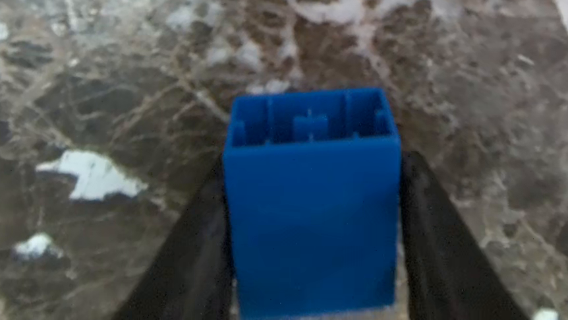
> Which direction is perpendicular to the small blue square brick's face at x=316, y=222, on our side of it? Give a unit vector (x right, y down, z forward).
x=0.01, y=0.62, z=-0.79
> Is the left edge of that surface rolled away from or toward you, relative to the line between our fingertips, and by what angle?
Toward by 4°.
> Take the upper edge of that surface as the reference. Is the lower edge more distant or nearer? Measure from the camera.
More distant.
